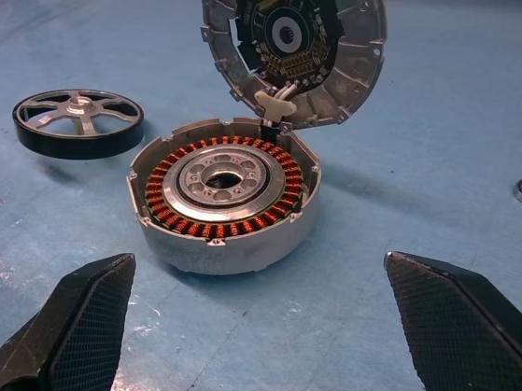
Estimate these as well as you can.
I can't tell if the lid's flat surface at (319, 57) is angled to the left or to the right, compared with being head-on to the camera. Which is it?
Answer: To the left.
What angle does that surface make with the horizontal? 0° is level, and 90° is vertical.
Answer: 90 degrees.
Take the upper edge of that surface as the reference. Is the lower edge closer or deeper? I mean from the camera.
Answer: Deeper.
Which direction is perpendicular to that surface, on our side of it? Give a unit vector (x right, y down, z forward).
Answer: [-0.55, 0.56, -0.62]
